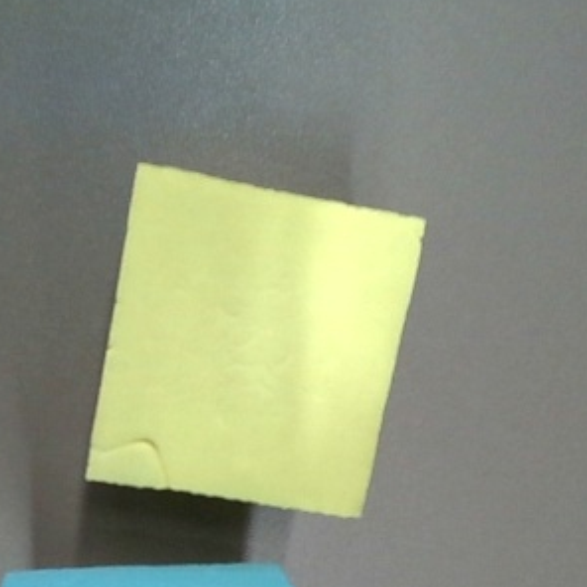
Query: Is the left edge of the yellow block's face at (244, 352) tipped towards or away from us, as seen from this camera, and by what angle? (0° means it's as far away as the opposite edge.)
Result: towards us by 7°
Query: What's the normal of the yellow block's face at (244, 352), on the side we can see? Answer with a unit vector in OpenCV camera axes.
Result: x=0.18, y=-0.03, z=-0.98
